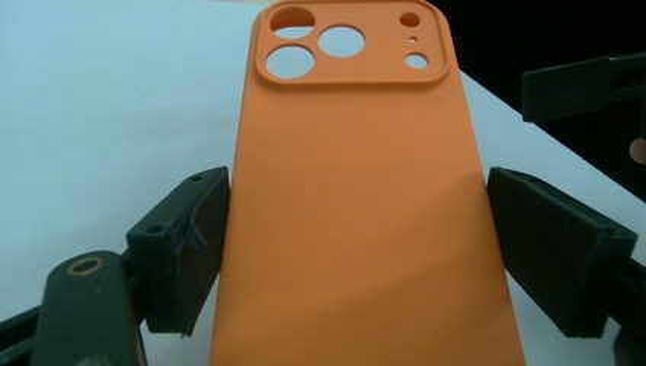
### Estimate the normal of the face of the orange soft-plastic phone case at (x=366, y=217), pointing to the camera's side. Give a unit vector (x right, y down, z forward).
(0.02, -0.37, -0.93)

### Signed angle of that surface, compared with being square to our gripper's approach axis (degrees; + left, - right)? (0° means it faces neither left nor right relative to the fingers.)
-1

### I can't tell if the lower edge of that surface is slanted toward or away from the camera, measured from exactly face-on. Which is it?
toward

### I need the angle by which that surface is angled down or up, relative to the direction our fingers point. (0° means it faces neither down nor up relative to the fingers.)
up by 39 deg

